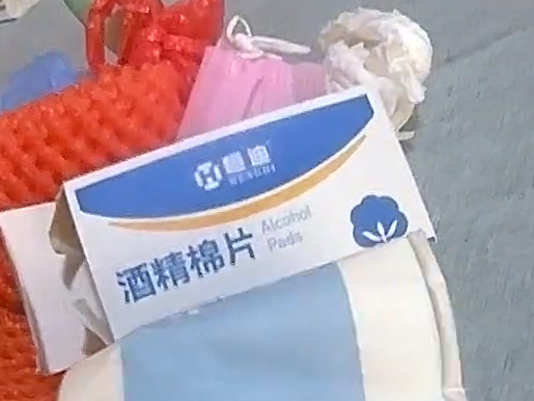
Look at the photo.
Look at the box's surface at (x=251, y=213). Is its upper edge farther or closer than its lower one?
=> Farther
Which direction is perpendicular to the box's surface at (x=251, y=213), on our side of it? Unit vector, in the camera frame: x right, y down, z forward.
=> (0.13, -0.26, -0.96)
